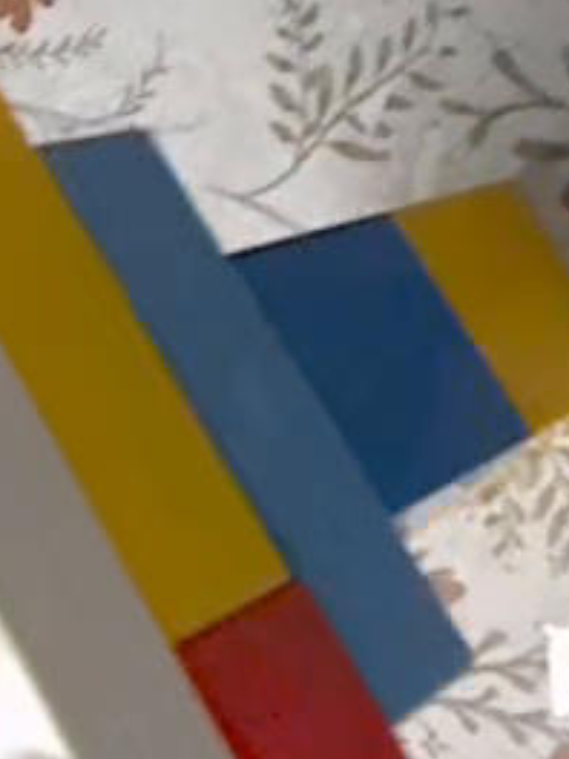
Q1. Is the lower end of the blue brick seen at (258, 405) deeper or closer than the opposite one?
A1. deeper

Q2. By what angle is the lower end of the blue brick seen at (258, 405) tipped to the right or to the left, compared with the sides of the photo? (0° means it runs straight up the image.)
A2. to the right by 32 deg

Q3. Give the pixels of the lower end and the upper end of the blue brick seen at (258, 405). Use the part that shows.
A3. (436, 692) and (83, 123)

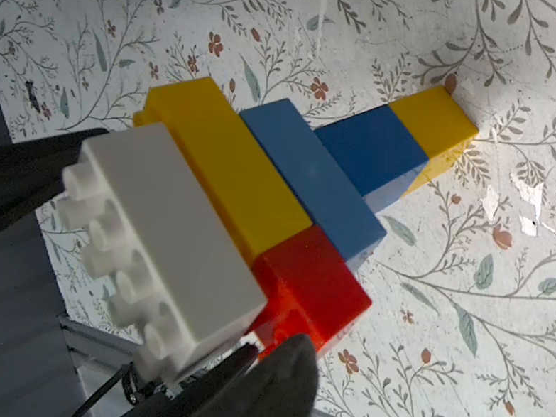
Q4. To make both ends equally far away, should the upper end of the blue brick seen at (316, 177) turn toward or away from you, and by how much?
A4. turn it toward me by 11 deg

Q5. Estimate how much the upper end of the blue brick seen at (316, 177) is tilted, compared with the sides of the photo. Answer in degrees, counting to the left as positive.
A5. 35

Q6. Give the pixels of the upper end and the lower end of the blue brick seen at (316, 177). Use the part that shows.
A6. (261, 100) and (368, 250)

